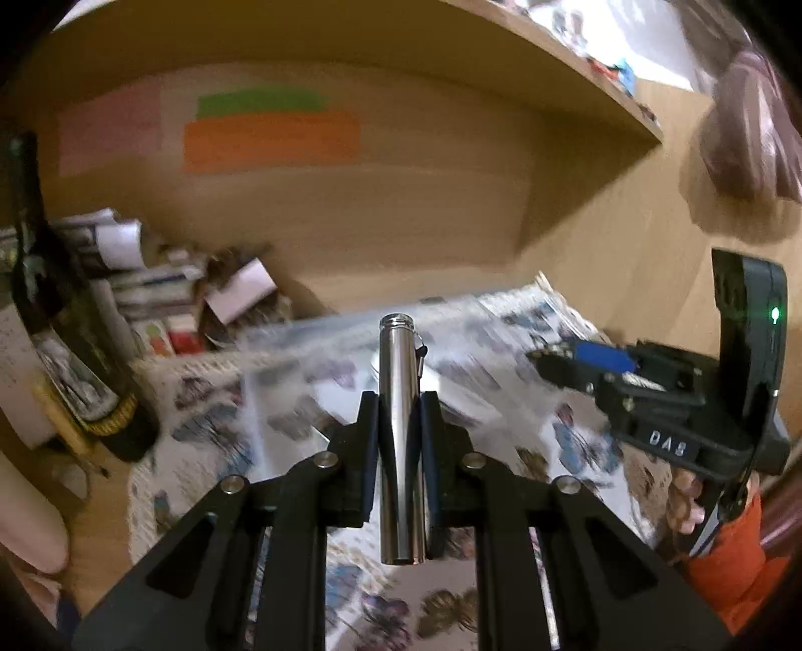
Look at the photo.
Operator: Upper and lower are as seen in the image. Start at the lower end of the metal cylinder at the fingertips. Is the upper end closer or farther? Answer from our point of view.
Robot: farther
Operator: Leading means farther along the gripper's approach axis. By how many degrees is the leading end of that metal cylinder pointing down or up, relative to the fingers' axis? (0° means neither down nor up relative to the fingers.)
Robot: 39° up
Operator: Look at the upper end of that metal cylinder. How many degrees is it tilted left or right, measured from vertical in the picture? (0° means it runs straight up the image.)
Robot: 2° left
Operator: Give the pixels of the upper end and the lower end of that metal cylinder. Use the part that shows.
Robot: (395, 313) and (405, 564)
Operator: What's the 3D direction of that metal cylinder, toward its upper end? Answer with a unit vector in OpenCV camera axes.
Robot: x=-0.04, y=-0.82, z=0.58
